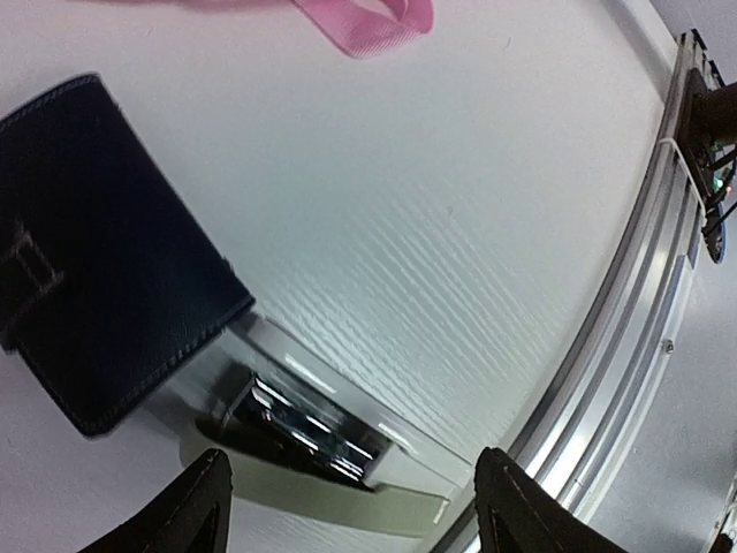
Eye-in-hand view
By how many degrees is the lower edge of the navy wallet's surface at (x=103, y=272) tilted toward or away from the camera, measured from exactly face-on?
Toward by 7 deg
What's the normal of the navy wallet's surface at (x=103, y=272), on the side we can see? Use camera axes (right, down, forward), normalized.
x=0.46, y=-0.12, z=-0.88
